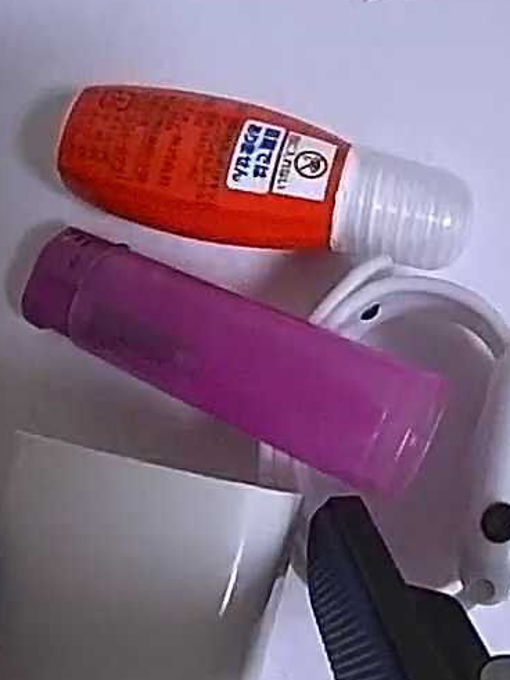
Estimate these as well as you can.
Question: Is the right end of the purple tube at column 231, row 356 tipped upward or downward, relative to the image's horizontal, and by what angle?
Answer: 26° downward.

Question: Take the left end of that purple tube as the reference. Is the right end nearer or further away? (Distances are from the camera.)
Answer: Nearer.

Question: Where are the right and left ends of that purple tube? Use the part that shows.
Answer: column 427, row 451 and column 35, row 261

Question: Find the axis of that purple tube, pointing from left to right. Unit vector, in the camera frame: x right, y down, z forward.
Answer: (0.79, 0.36, -0.50)

